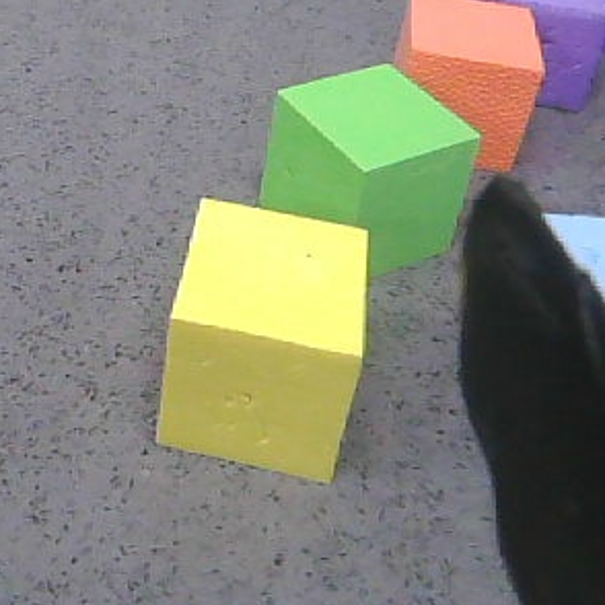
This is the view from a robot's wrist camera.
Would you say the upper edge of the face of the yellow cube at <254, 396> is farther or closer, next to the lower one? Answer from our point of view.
closer
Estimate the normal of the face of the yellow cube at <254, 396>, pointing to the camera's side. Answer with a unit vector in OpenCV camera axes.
[-0.09, 0.69, -0.72]
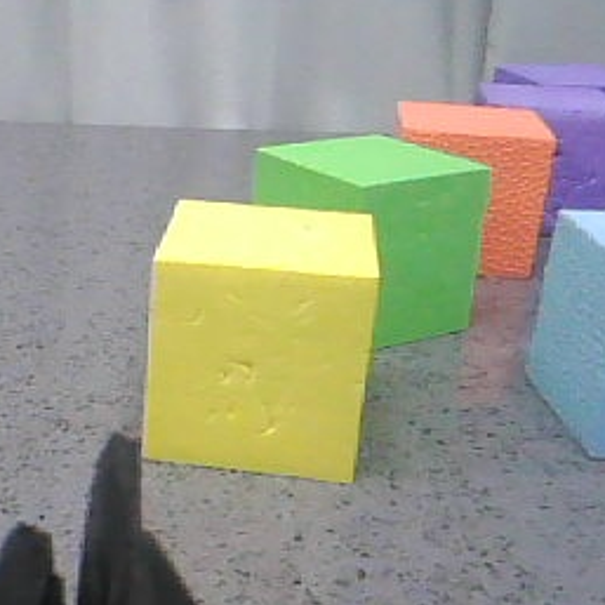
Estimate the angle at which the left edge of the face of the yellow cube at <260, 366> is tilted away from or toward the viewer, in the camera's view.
4 degrees away from the viewer
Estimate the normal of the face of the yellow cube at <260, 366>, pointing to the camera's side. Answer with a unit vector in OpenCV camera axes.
[-0.02, 0.34, -0.94]
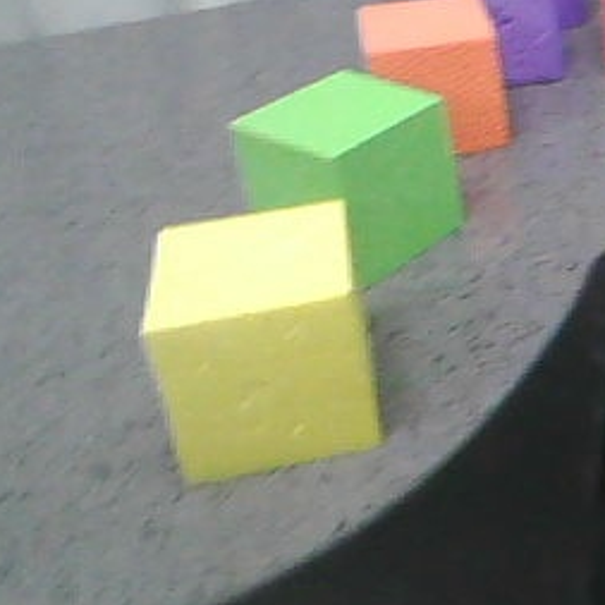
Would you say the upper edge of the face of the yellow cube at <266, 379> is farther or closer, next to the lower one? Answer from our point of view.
closer
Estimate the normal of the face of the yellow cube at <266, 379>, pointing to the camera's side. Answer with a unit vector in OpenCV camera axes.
[0.01, 0.57, -0.82]
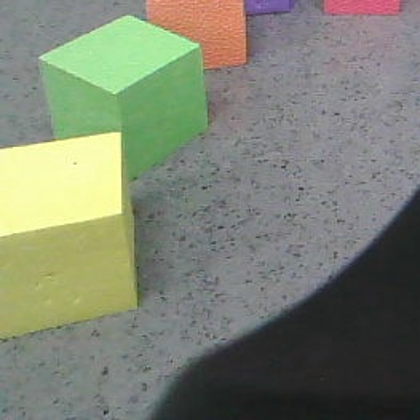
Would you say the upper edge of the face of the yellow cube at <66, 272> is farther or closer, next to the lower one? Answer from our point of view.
closer
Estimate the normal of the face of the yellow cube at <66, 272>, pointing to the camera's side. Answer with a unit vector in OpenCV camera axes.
[0.13, 0.67, -0.73]
